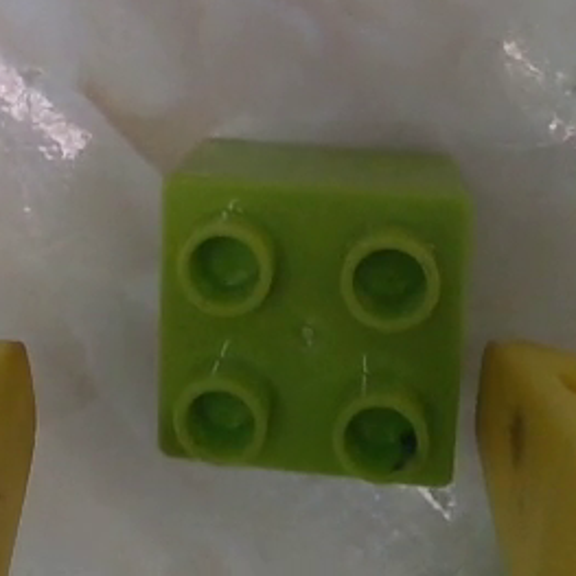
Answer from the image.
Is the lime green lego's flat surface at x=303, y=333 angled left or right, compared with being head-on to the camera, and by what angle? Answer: Left by 7°
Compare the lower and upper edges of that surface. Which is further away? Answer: The lower edge
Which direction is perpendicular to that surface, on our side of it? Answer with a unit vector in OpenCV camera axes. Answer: [-0.13, 0.37, -0.92]
